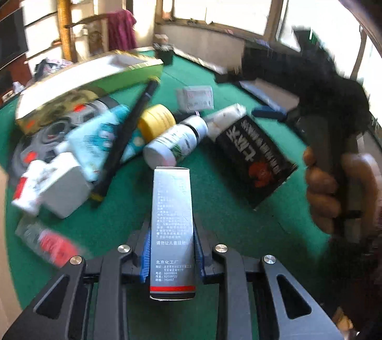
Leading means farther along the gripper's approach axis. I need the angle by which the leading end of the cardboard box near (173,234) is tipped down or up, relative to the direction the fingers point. Up by 42°.
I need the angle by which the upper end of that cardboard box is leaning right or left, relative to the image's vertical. 0°.
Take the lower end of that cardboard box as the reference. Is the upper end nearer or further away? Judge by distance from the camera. Further away.
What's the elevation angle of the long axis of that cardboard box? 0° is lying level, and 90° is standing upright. 2°.
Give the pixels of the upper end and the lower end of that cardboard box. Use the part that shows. (173,166) and (173,300)
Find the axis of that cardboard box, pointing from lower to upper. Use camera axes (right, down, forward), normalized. [-0.06, -0.82, 0.56]
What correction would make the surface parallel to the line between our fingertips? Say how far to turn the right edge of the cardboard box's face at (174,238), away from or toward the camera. Turn it toward the camera by 1°.
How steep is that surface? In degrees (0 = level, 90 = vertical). 2°.
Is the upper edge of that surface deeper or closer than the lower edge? Deeper.
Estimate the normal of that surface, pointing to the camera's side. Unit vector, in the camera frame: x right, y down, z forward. [0.13, -0.56, -0.82]
